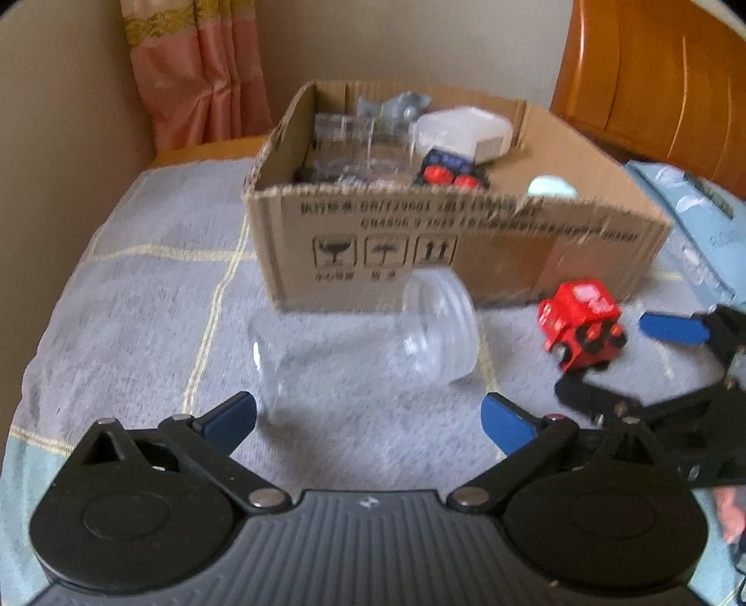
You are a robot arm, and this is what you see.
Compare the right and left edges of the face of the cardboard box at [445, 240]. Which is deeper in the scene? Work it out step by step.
Normal (right, down, forward): [0.07, 0.74, -0.67]
Result: right

